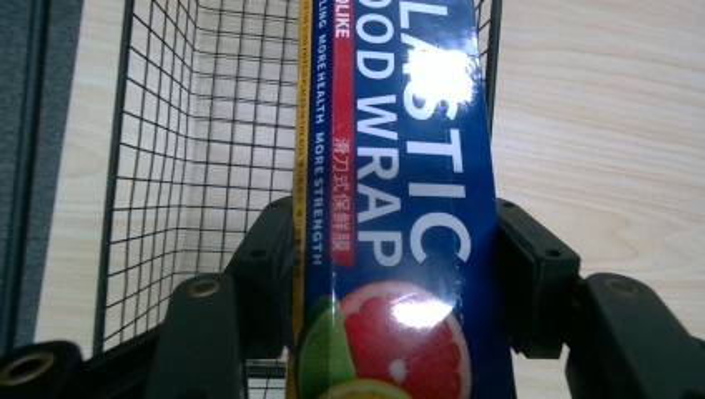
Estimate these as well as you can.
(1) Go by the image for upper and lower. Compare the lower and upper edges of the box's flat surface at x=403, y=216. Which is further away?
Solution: The upper edge
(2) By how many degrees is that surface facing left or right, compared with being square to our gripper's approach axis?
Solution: Right by 8°
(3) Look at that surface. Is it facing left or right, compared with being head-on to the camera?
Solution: Right
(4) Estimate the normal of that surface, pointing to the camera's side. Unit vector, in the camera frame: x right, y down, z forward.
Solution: (0.12, -0.25, -0.96)
